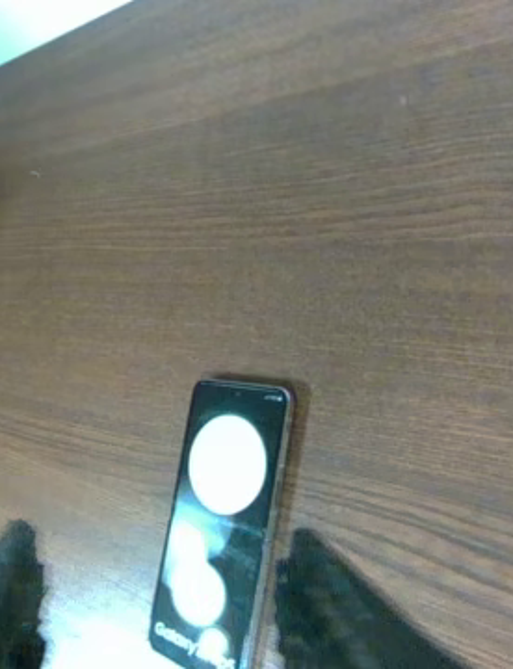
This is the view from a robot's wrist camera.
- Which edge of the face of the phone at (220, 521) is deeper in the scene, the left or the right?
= left
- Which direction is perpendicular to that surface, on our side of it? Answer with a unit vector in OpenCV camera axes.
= [-0.57, -0.24, -0.79]
